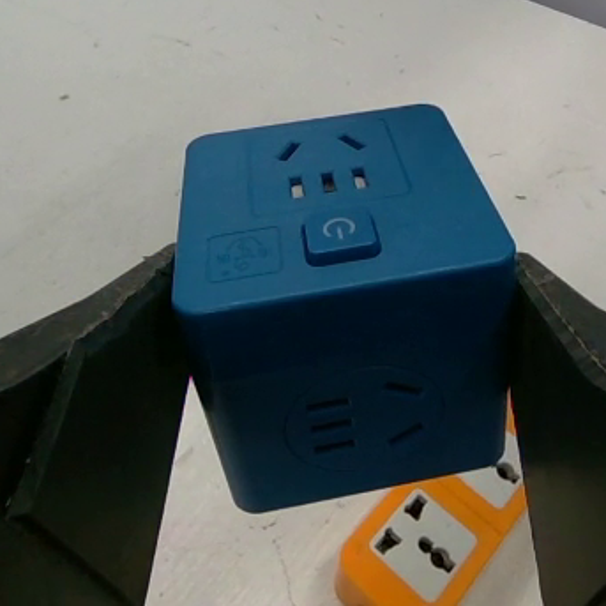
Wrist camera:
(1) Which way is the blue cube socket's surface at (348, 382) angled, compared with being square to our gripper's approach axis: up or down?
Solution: up
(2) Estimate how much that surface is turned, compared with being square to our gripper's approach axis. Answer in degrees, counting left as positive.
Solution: -11
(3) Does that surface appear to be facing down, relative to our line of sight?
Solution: yes
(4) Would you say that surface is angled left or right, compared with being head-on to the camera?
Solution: right
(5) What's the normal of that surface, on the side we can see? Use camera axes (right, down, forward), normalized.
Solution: (0.08, 0.65, -0.76)
